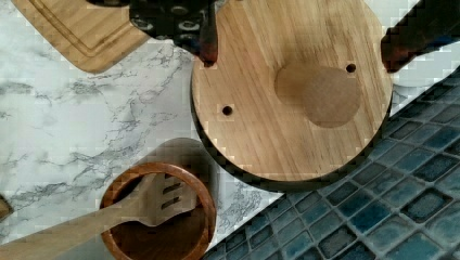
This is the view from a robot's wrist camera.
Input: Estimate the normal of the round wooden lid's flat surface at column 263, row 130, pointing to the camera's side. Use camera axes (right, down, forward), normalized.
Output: [0.07, 0.21, -0.97]
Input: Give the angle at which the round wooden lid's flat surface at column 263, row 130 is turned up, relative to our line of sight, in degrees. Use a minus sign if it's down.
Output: -13
